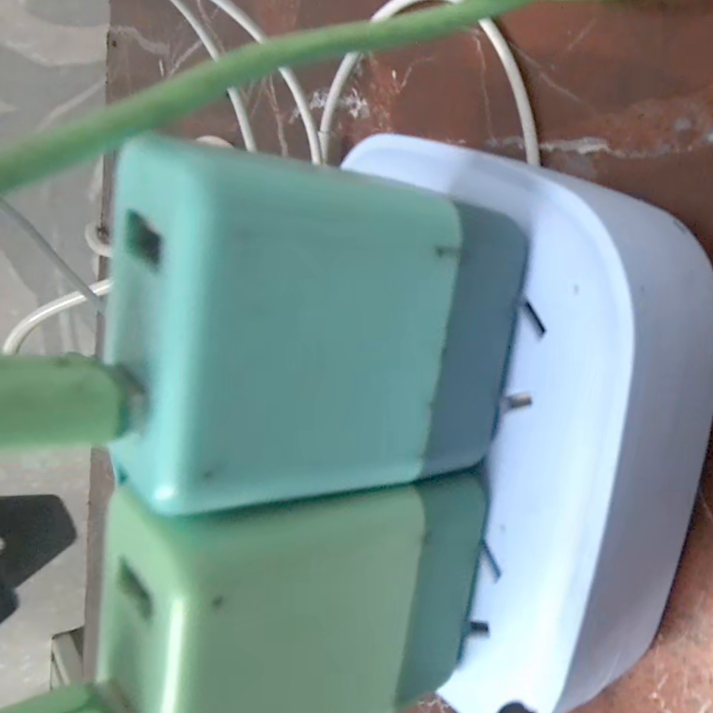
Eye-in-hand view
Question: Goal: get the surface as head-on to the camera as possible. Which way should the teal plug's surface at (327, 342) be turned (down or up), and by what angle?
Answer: Turn it 19 deg up

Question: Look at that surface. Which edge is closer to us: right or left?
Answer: The left edge

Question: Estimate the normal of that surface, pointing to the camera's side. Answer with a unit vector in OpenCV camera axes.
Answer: (0.44, 0.31, -0.84)

